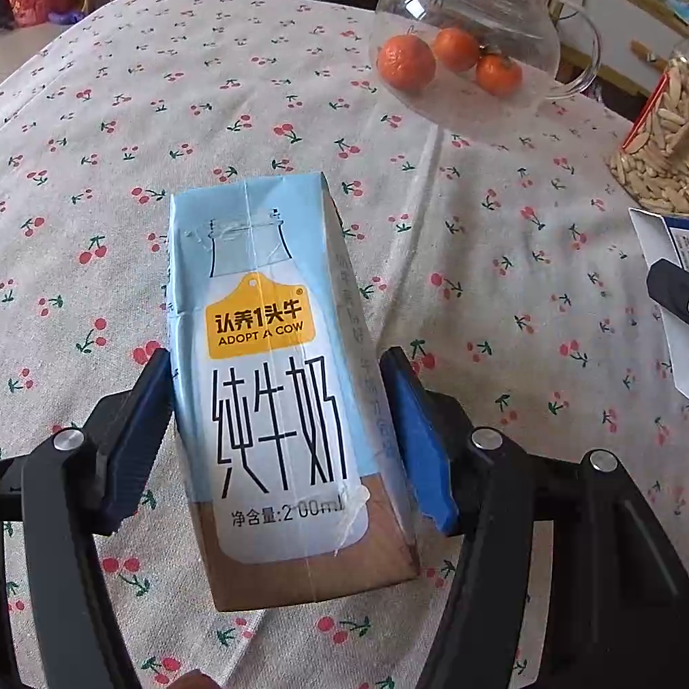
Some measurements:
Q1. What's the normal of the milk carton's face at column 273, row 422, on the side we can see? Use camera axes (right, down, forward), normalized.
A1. (0.07, -0.36, -0.93)

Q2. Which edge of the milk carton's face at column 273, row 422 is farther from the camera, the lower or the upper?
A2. The upper edge

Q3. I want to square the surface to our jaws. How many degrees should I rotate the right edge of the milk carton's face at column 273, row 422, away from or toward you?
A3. Turn it 5° away from me

